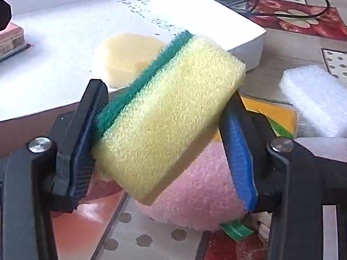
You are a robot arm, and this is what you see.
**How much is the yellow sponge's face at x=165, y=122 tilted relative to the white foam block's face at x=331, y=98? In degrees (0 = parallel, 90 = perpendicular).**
34 degrees

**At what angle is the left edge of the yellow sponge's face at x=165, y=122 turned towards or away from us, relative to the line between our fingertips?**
away by 2 degrees

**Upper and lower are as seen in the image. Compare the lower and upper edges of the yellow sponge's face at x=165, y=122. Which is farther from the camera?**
upper

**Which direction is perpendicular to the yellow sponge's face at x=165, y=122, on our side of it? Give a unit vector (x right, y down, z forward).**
x=0.01, y=-0.16, z=-0.99

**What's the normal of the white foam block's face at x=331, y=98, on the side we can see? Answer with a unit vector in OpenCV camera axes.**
x=0.05, y=-0.68, z=-0.73

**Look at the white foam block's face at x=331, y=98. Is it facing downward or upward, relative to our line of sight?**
up

